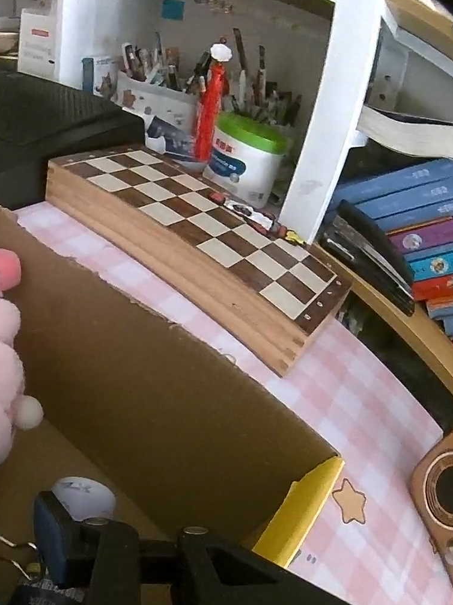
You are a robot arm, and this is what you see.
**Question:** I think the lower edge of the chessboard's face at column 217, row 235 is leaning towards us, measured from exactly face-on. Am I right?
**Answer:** yes

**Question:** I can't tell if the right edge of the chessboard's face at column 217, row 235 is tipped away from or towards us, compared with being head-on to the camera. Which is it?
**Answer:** away

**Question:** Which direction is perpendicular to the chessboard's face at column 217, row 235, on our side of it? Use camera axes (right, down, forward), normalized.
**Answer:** (0.37, -0.75, -0.55)

